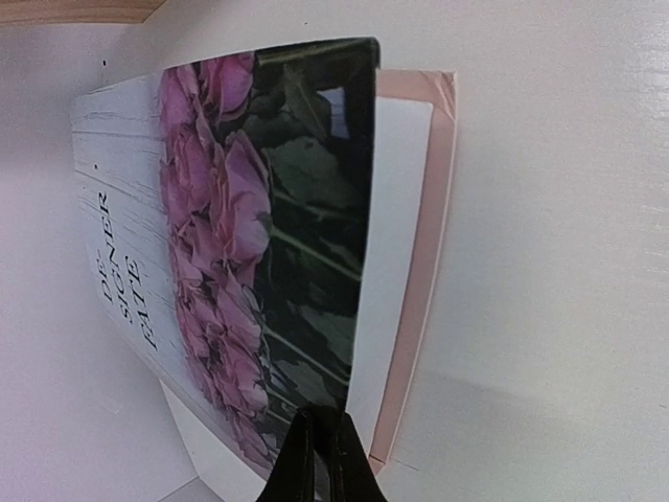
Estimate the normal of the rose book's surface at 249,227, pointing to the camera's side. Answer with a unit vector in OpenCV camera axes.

x=-0.61, y=0.27, z=-0.75

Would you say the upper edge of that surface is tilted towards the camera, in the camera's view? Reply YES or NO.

YES

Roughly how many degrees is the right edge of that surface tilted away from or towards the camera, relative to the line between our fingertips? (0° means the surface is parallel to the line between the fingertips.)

39° towards.

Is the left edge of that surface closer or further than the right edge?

Further.

